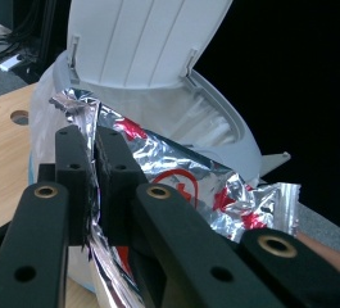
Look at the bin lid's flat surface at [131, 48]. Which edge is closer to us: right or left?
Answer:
the left edge
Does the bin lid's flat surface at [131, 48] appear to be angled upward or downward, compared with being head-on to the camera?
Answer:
downward
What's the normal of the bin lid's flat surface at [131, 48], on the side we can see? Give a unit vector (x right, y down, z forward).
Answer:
x=0.47, y=0.67, z=-0.57
